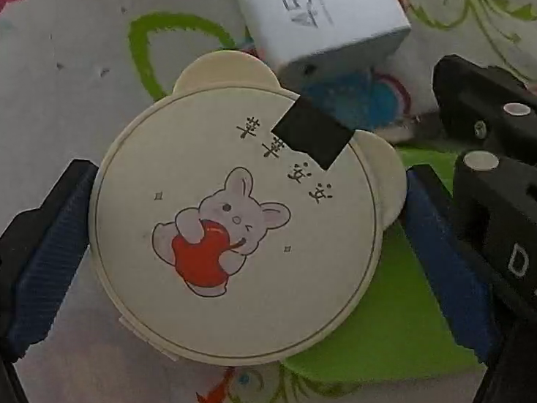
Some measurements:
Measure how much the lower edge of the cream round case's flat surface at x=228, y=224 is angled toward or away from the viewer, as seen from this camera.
3 degrees toward.

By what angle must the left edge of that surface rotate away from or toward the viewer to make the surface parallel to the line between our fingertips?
Turn it 2 degrees away from the viewer.

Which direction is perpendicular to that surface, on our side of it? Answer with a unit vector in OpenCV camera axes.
x=0.09, y=-0.10, z=-0.99

